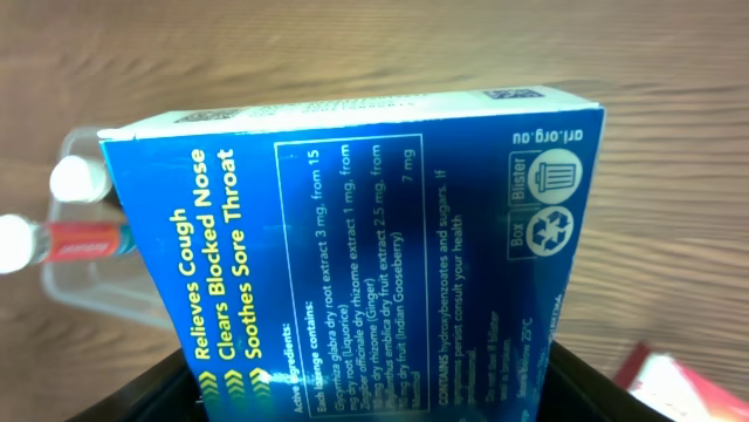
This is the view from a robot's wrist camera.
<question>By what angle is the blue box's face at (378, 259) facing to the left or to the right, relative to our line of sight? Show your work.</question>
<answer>Normal (right, down, forward): x=0.00, y=0.29, z=-0.96
Result: right by 1 degree</answer>
